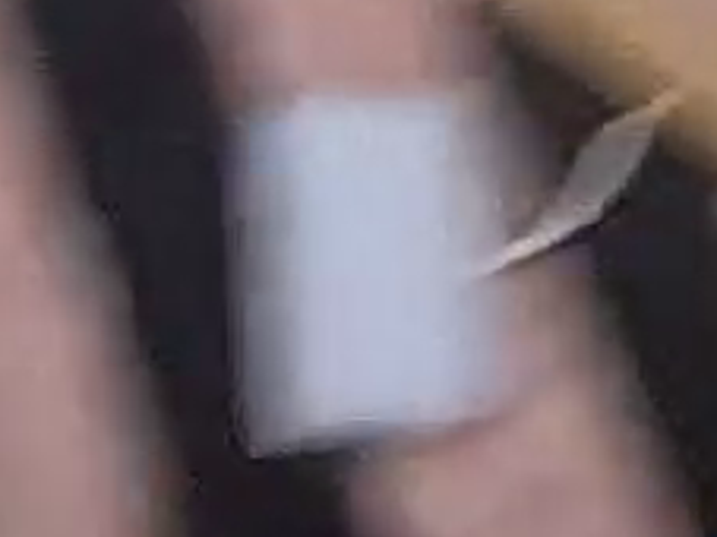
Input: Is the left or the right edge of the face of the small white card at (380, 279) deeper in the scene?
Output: right
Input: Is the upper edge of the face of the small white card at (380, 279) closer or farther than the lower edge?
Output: farther
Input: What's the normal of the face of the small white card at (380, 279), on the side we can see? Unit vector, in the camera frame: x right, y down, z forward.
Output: [0.28, -0.18, -0.95]
